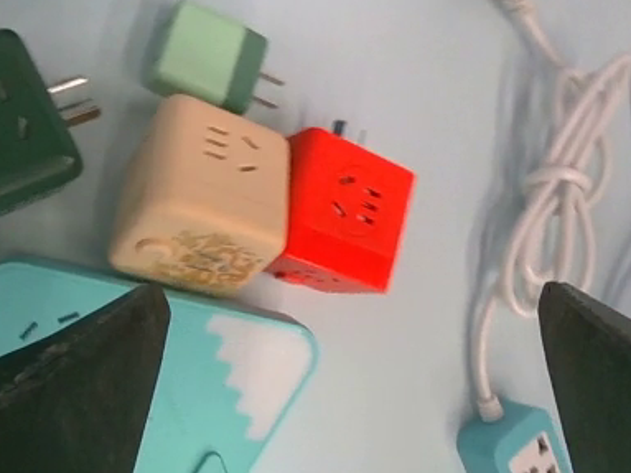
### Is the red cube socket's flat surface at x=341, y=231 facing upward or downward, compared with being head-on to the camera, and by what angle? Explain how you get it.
Normal (right, down, forward): (0.50, -0.05, -0.87)
Result: 4 deg up

